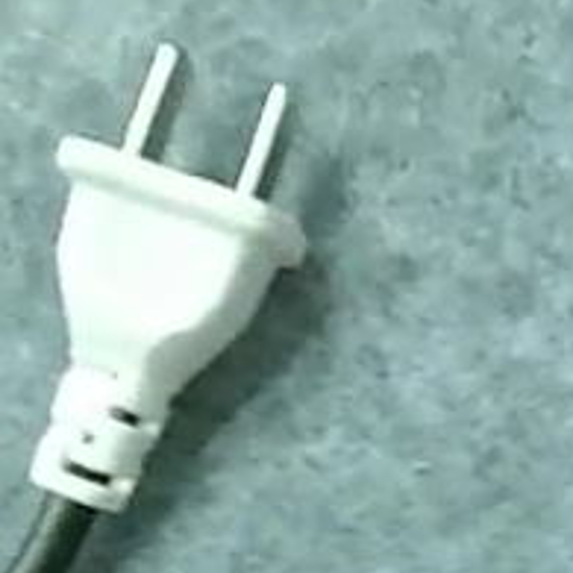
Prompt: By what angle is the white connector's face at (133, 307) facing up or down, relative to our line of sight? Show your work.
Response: Normal (right, down, forward): [-0.33, -0.19, -0.92]
Result: Up by 11°.

